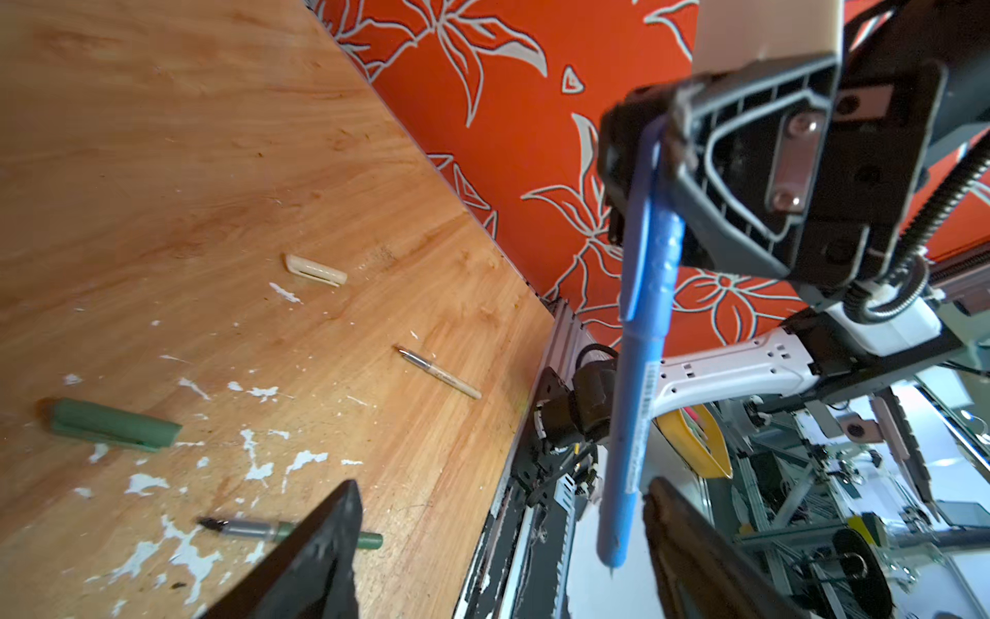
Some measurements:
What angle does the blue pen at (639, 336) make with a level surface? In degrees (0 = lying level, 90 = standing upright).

38 deg

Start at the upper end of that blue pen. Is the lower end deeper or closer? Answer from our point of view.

Deeper

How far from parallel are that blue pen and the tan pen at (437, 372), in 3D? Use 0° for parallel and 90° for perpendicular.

52 deg

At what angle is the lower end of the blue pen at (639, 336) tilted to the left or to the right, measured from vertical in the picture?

6 deg to the left

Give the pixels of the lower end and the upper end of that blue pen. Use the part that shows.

(615, 569) and (662, 116)

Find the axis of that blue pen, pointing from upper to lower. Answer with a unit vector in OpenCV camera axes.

x=0.00, y=0.96, z=0.28

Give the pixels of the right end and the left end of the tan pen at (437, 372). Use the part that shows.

(481, 397) and (393, 346)

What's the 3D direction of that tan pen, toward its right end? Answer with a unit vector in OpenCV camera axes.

x=0.73, y=0.51, z=0.46

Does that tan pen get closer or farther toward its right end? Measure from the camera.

Farther

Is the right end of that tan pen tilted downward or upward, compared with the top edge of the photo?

Downward

